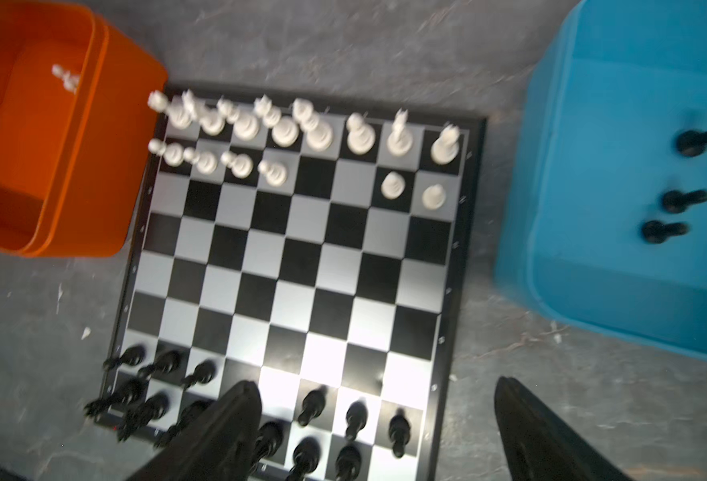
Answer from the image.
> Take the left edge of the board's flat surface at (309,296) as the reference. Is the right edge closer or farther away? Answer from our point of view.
Closer
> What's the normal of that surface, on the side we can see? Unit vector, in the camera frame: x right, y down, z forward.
x=-0.22, y=-0.06, z=-0.97
